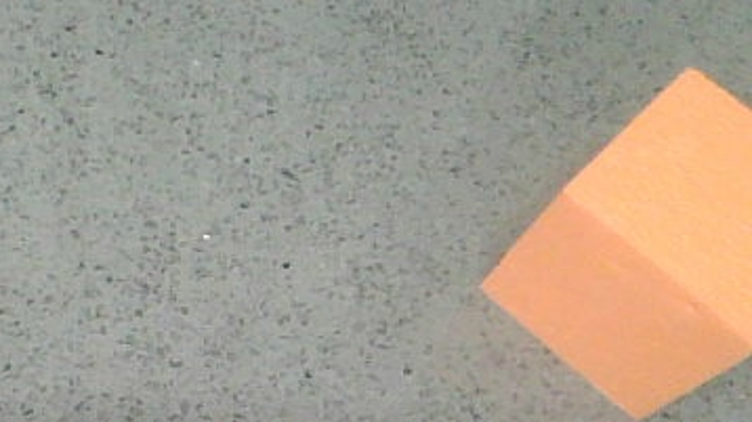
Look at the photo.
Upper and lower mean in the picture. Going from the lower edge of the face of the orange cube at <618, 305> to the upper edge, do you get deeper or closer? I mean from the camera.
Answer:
Closer
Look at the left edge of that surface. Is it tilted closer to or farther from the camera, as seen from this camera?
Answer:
Farther
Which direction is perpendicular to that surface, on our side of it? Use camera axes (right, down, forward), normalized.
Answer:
x=-0.63, y=0.57, z=-0.53
